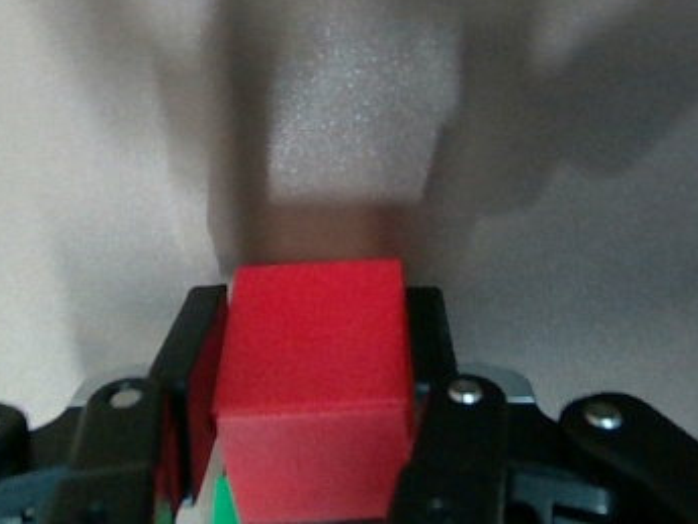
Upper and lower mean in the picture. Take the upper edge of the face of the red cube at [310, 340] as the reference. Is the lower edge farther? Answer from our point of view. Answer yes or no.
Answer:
No
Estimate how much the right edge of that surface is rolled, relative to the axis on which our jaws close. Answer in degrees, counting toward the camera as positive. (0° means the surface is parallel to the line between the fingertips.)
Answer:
4
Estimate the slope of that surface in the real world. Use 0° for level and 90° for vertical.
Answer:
85 deg
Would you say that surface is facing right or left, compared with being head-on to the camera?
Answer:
Left
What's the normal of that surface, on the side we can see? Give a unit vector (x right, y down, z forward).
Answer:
[-0.10, -0.66, -0.74]
